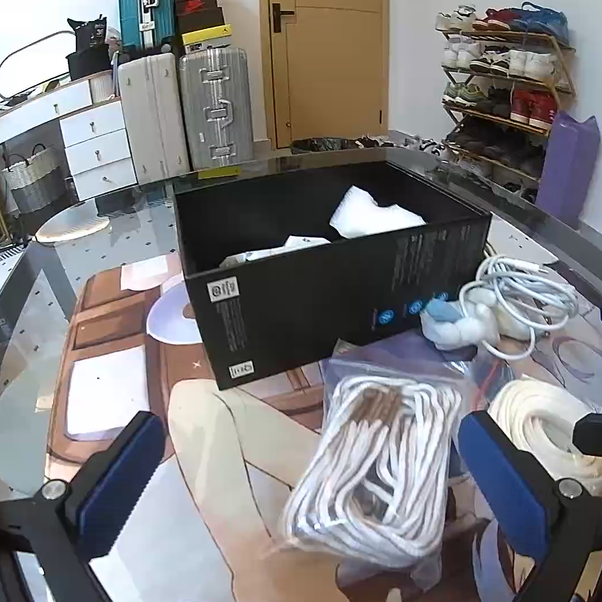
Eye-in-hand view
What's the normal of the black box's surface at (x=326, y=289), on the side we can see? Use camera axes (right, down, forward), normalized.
[0.36, 0.56, -0.75]
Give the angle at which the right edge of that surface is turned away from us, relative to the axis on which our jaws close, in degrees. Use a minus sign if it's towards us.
22
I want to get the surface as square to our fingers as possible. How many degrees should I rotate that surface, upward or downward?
Turn it upward by 23°
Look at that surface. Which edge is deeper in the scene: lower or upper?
The lower edge
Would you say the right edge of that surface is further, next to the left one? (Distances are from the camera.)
Yes
